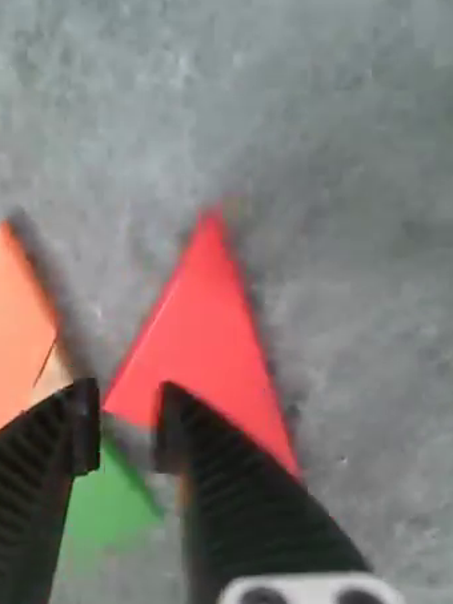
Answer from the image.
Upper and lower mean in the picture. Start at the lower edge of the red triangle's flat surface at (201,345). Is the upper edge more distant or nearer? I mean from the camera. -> nearer
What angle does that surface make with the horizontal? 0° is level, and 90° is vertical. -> 2°
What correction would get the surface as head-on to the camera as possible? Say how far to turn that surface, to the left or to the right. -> turn it 4° left
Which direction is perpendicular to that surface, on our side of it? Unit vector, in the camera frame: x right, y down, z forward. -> (0.10, 0.40, -0.91)
